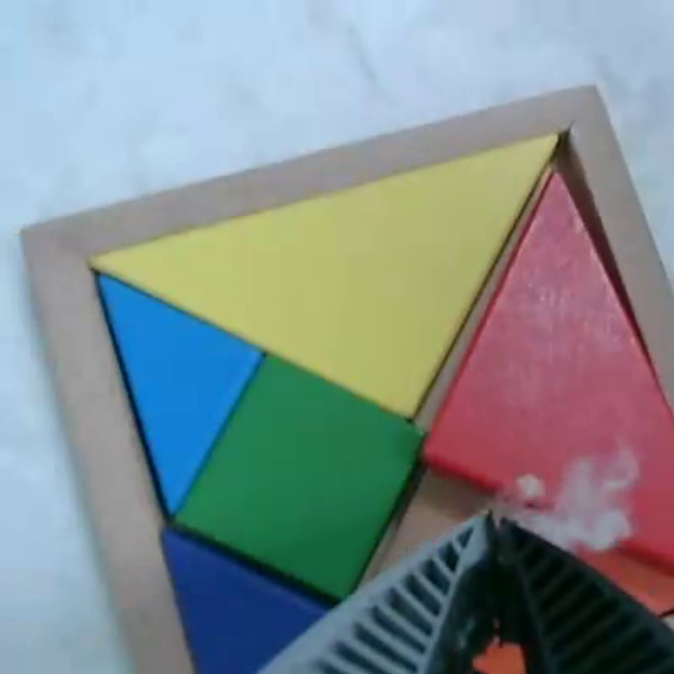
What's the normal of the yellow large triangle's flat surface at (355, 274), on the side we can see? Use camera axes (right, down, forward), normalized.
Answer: x=-0.14, y=-0.23, z=-0.96
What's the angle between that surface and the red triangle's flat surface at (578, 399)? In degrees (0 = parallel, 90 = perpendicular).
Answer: 6 deg
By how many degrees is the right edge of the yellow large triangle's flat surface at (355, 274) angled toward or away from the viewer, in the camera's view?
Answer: Toward the viewer by 7 deg
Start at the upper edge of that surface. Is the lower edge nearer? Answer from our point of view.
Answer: Yep
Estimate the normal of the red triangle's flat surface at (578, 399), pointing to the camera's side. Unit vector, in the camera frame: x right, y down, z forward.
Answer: x=-0.10, y=-0.33, z=-0.94
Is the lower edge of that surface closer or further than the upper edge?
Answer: Closer
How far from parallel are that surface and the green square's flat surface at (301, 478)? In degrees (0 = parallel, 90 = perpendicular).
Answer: 6 deg
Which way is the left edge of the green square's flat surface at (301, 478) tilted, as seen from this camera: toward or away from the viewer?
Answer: Away from the viewer
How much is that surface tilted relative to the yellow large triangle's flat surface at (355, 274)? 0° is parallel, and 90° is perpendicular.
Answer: 1 deg
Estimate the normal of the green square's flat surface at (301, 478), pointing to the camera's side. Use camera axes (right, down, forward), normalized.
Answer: x=-0.14, y=-0.25, z=-0.96
